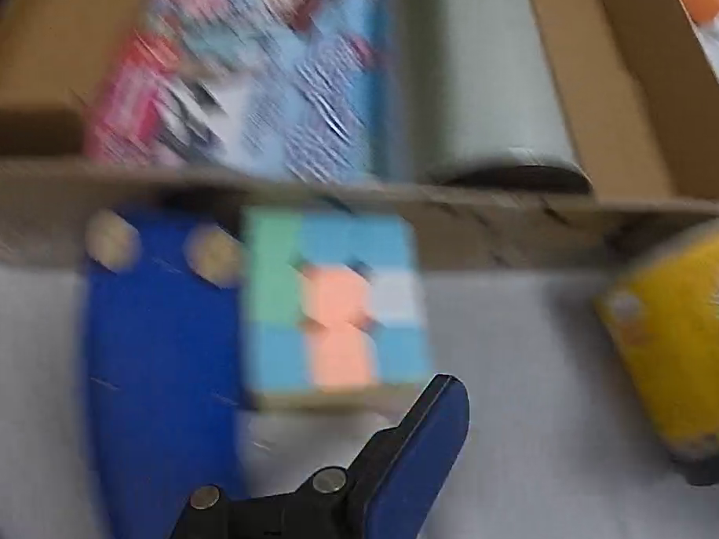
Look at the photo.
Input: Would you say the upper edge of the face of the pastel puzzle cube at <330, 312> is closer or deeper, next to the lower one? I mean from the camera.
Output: deeper
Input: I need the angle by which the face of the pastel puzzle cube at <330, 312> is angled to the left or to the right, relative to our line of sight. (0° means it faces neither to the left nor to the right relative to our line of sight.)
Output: right by 6 degrees
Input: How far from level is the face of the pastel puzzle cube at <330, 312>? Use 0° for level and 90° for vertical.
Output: 1 degree
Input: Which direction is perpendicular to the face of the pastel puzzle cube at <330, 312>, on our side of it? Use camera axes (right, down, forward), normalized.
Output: x=0.16, y=-0.39, z=-0.91
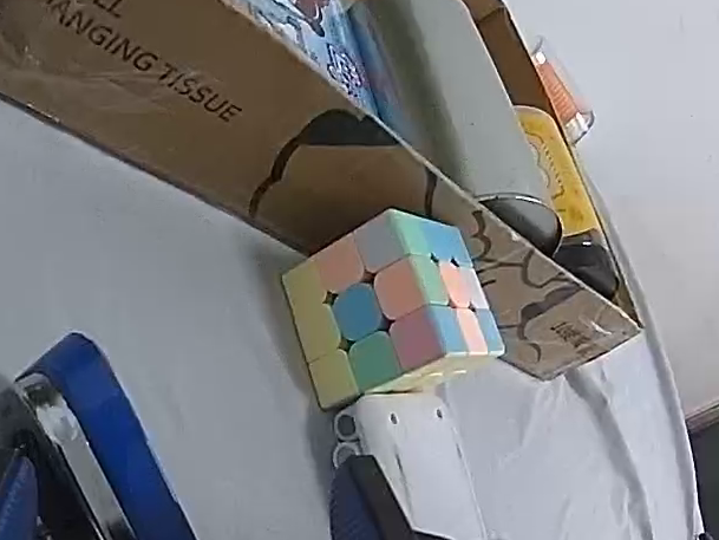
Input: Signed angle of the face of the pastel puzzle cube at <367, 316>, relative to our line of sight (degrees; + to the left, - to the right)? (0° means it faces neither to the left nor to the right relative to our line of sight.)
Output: 27
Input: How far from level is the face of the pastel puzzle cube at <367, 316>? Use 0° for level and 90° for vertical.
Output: 85 degrees
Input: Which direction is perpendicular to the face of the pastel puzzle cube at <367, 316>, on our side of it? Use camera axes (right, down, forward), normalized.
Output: x=-0.47, y=-0.10, z=-0.88
